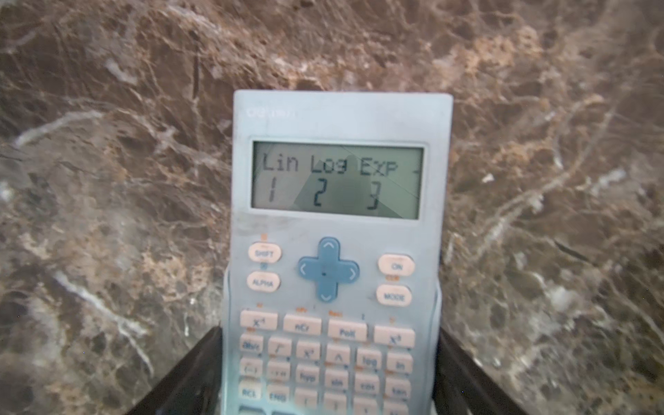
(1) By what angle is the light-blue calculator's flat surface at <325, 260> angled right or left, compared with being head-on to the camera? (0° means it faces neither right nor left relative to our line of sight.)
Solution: left by 5°
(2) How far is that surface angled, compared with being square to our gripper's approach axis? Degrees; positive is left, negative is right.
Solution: 7
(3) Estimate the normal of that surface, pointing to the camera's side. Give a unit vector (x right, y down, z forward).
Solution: (-0.06, 0.06, -1.00)
